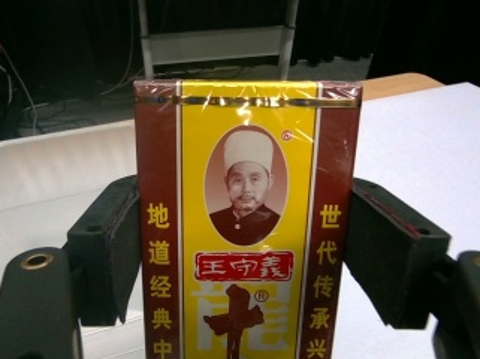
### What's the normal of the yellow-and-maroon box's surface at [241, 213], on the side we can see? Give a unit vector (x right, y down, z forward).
x=0.10, y=0.20, z=-0.98

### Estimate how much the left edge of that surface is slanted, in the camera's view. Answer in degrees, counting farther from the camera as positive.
-6

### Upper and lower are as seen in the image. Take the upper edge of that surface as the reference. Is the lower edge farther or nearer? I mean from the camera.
farther

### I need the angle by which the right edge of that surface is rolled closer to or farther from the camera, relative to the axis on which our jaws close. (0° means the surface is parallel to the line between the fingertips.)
0 deg

